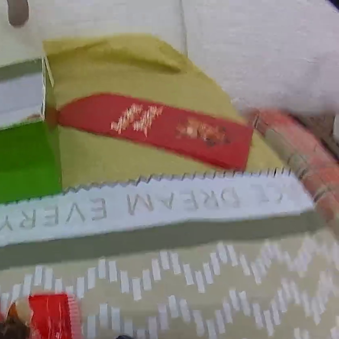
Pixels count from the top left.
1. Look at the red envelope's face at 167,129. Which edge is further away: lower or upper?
The upper edge.
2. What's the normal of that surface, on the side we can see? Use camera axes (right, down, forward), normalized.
x=0.06, y=-0.80, z=-0.59
